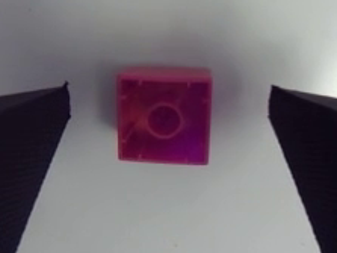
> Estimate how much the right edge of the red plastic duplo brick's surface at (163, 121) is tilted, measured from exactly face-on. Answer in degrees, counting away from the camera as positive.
-9
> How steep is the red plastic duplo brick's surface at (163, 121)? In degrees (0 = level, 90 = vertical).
2°
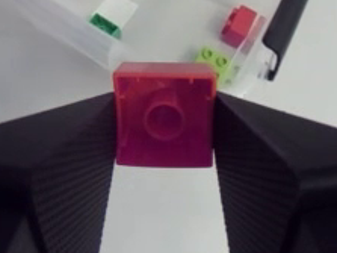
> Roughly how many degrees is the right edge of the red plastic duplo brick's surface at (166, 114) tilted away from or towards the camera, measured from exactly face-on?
2° towards the camera
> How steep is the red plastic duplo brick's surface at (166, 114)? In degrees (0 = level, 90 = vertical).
36°
